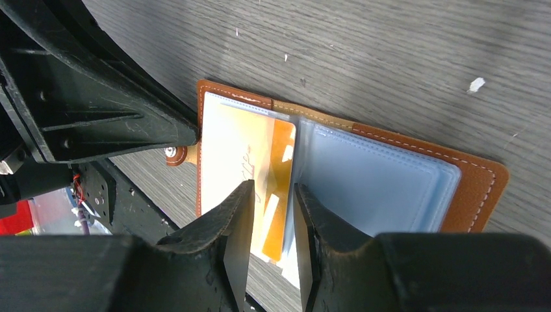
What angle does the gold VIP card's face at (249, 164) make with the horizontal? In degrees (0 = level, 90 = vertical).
2 deg
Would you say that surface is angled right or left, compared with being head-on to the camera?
left
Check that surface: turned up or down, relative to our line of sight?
down
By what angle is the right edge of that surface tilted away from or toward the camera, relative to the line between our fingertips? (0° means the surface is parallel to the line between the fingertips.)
35 deg toward the camera
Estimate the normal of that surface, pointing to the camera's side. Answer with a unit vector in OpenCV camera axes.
[-0.58, 0.25, -0.77]
